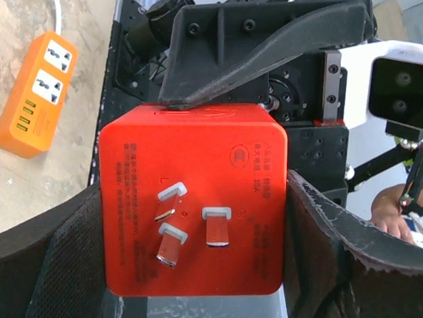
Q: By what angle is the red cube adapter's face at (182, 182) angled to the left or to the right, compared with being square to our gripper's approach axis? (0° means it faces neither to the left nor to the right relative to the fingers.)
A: to the right by 1°
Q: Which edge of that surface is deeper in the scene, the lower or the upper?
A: the lower edge
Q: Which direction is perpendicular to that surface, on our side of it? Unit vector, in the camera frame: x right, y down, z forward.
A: [-0.01, 0.24, -0.97]
